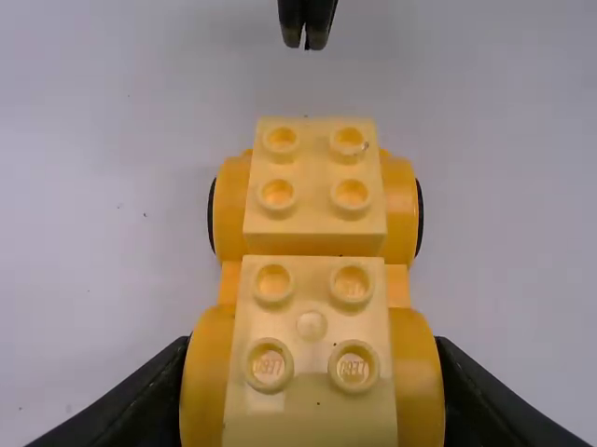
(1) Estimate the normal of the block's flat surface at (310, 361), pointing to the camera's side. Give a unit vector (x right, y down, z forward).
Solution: (-0.03, -0.46, -0.89)
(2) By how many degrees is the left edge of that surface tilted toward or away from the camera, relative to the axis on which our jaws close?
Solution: Away by 1 degree
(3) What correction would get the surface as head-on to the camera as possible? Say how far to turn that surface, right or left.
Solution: 0 degrees
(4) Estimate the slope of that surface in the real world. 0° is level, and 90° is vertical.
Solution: 2 degrees
